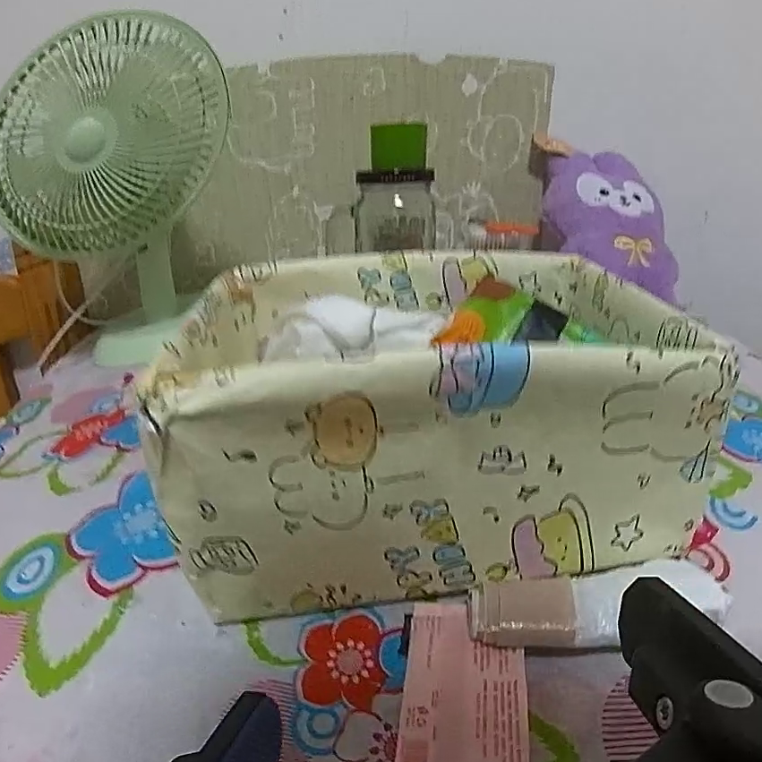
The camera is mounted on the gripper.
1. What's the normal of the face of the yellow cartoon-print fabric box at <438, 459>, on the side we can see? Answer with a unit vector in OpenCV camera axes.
(0.13, 0.41, -0.90)
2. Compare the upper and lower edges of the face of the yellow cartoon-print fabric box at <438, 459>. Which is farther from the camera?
the lower edge
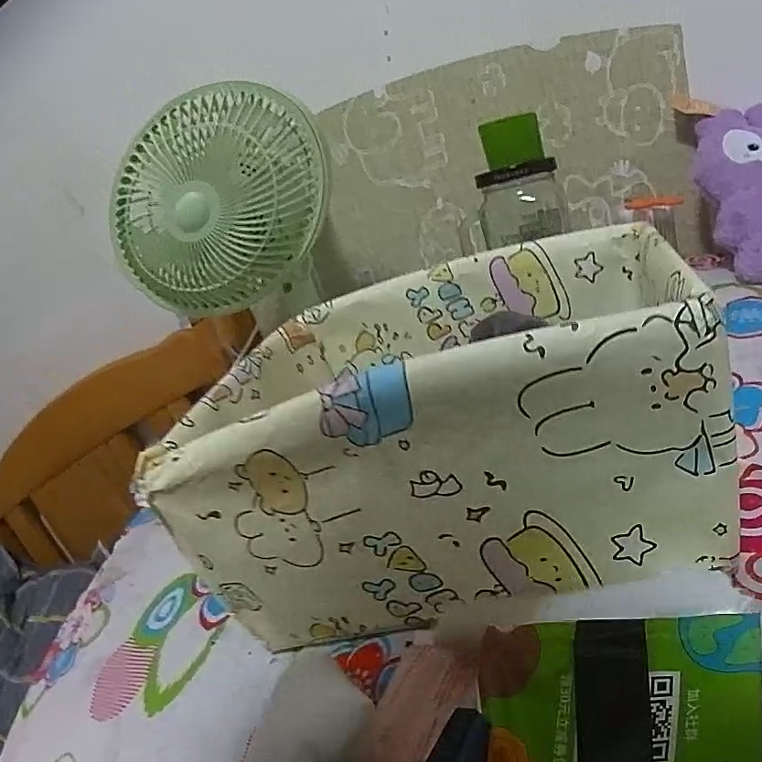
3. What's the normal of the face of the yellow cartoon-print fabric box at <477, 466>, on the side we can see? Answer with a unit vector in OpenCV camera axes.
(-0.22, 0.41, -0.88)
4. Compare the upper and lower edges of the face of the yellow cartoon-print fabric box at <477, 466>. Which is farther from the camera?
the lower edge
